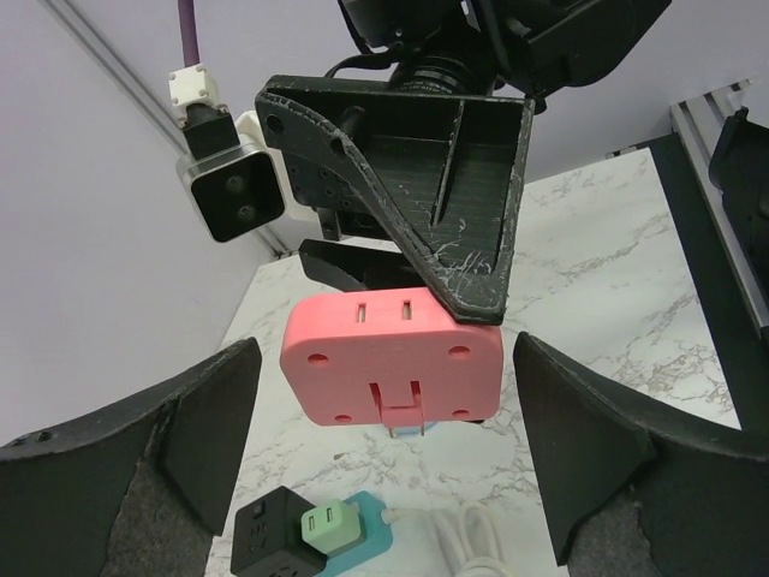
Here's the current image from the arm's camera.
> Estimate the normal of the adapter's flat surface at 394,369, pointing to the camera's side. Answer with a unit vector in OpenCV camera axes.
(-0.02, 0.69, -0.72)
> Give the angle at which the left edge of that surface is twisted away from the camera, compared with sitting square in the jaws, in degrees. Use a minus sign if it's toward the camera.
1
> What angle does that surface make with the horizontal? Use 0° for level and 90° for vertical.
90 degrees.
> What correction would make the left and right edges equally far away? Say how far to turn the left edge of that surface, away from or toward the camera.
Turn it 1 degree toward the camera.
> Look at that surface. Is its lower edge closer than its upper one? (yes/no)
No.
